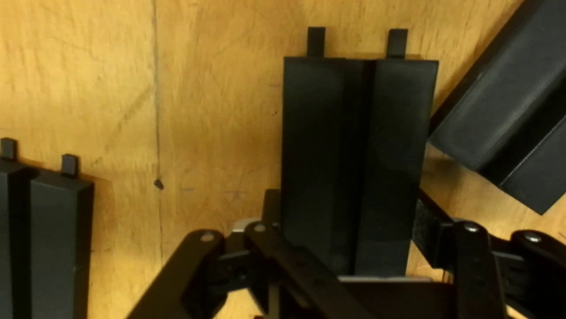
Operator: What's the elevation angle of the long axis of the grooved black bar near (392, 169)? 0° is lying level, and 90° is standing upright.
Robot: 2 degrees
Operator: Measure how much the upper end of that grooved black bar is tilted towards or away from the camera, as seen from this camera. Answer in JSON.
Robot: {"direction": "towards", "degrees": 22}
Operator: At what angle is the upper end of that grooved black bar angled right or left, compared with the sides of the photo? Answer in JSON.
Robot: {"direction": "right", "degrees": 6}
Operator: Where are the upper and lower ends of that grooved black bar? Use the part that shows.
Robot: (403, 59) and (381, 279)
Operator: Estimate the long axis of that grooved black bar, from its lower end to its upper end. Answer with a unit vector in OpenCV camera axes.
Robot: [-0.02, -0.95, -0.32]
